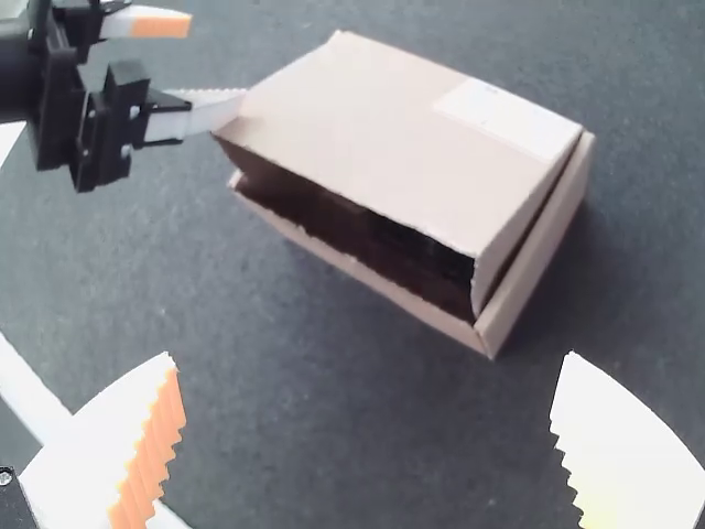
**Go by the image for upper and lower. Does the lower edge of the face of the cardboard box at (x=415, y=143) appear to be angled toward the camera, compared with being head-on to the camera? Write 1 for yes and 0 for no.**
1

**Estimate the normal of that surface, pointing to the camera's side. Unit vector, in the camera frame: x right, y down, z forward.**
x=-0.08, y=-0.56, z=-0.83

